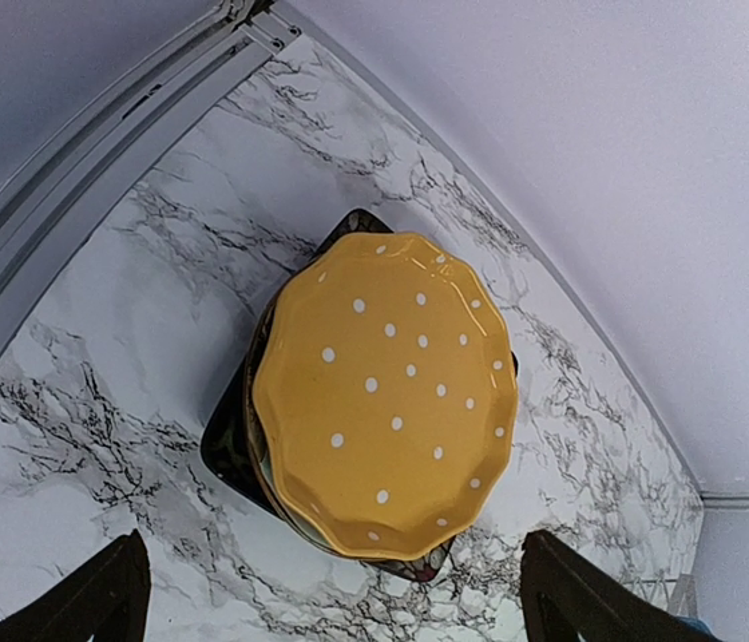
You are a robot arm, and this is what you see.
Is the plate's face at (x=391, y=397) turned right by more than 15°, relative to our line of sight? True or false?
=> true
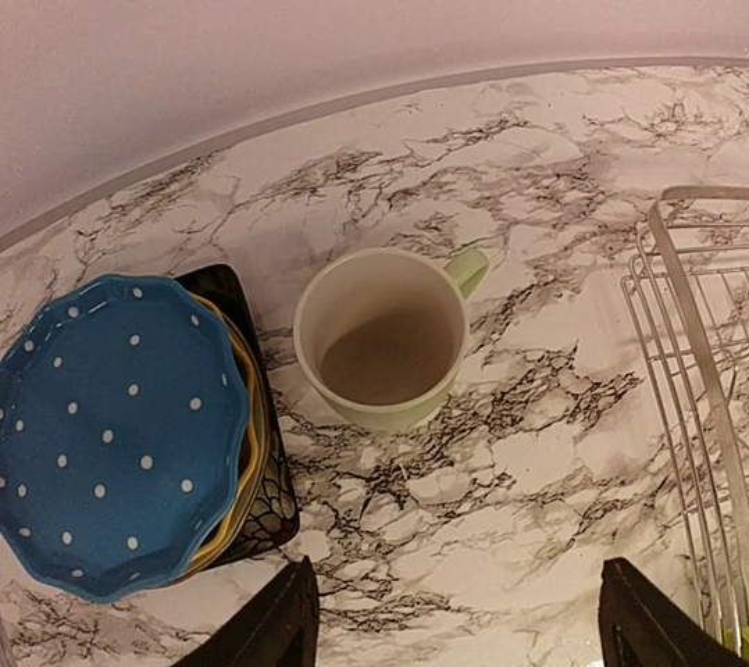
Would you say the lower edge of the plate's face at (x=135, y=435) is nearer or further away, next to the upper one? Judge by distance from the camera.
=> nearer
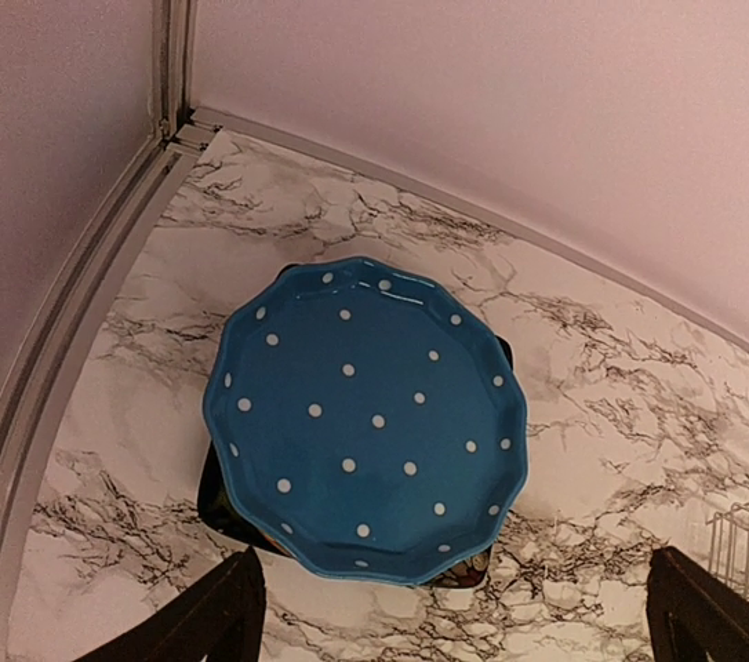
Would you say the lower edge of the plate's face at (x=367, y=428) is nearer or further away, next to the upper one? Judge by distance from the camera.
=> nearer
